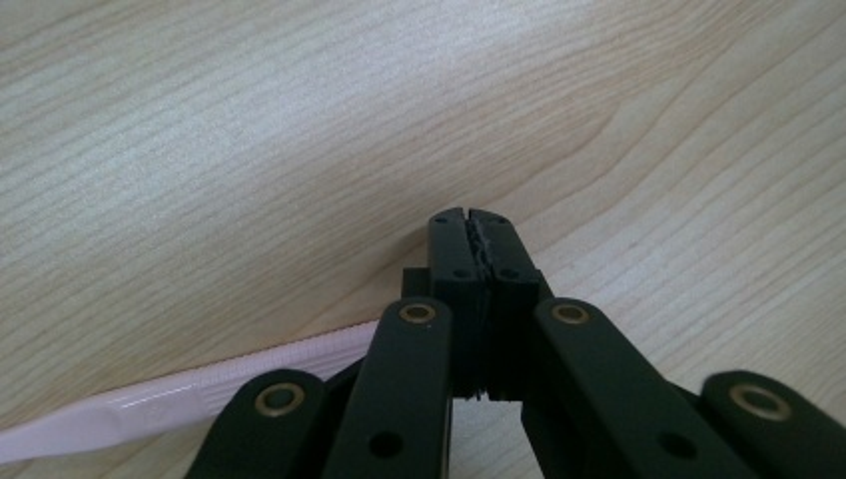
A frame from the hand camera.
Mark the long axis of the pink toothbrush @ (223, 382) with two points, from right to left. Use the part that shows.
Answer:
(376, 331) and (0, 457)
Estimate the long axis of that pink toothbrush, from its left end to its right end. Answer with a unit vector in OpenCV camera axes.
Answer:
(0.95, -0.29, 0.14)
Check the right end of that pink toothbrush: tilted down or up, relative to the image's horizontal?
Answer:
Up
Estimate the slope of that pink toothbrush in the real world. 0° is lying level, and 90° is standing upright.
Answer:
0 degrees
